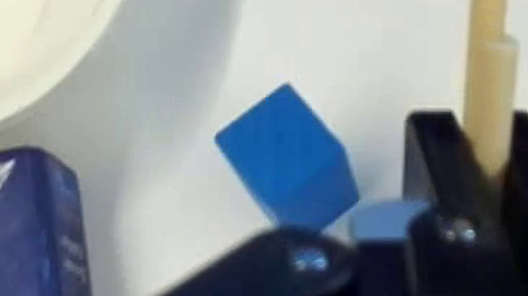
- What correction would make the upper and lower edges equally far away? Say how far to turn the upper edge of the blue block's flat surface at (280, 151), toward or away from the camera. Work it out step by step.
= Normal (right, down, forward): x=-0.08, y=-0.30, z=-0.95
Result: Turn it toward the camera by 17°.
